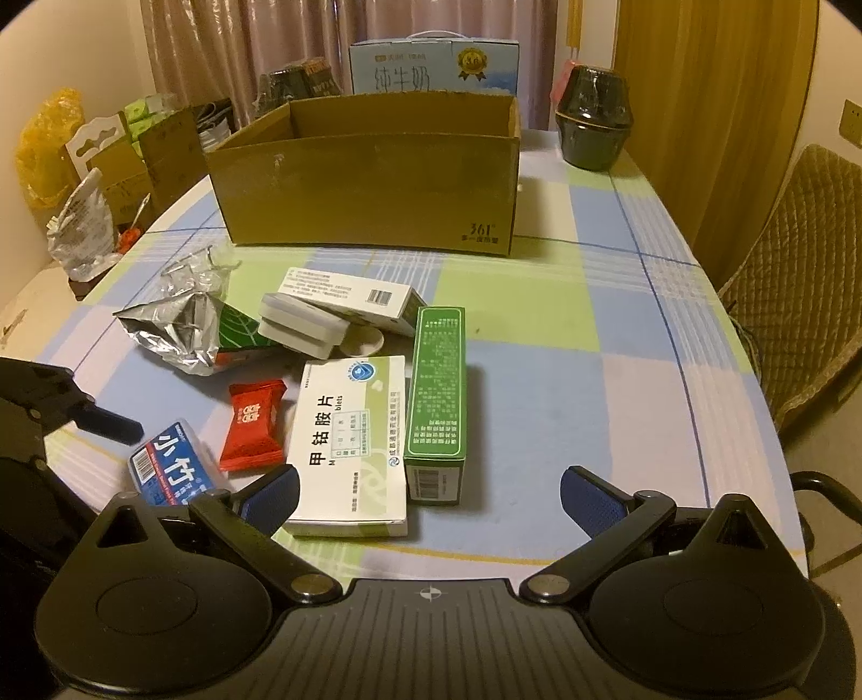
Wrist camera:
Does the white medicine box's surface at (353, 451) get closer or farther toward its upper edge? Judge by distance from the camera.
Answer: farther
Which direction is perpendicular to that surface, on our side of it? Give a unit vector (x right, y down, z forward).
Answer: [-0.02, -0.70, -0.71]
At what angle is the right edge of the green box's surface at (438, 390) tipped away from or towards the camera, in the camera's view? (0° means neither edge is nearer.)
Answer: 3 degrees towards
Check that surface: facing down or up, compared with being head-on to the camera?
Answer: up
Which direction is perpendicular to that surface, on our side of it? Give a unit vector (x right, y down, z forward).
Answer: [-0.06, -0.70, -0.71]
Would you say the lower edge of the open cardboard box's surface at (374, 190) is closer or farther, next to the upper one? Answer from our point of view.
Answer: farther
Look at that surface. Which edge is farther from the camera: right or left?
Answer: left
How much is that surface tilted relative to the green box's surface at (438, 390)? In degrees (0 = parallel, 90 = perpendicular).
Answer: 87 degrees
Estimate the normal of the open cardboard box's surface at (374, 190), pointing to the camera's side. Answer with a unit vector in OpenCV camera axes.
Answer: [-0.17, 0.74, -0.65]
